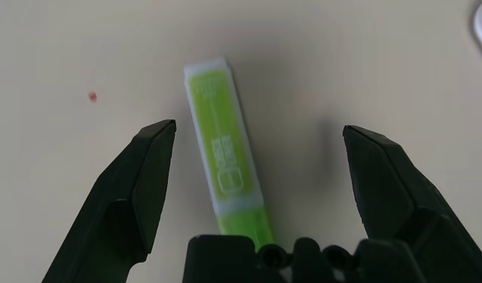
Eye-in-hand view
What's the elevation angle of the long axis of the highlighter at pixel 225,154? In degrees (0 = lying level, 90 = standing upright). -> 0°
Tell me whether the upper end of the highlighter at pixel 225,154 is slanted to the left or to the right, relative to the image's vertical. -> Left
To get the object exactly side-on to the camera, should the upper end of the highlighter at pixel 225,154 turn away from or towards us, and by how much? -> Turn it 2° towards us
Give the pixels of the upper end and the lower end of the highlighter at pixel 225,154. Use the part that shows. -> 202,62 and 250,250
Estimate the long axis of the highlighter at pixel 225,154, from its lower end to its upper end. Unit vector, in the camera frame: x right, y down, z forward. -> x=-0.25, y=-0.97, z=0.06
